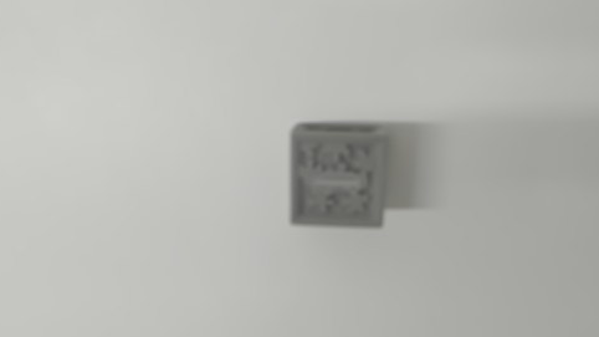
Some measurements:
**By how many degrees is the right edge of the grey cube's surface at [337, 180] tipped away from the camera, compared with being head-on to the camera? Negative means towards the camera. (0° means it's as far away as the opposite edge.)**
0

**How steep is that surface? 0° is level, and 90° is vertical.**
0 degrees

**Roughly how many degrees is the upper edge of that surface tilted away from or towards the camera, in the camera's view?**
Towards by 9 degrees

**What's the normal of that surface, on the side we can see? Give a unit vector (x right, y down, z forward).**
(-0.07, 0.14, -0.99)

